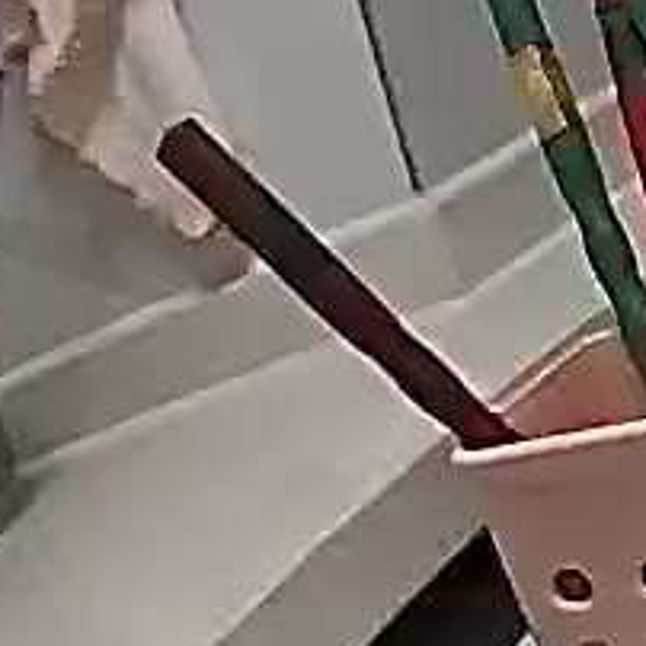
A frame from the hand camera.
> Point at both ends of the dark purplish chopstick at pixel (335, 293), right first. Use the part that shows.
(510, 457) and (165, 130)
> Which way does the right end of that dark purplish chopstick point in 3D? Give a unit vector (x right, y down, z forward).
[0.74, 0.66, 0.14]
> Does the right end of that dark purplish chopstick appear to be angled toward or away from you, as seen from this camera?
away
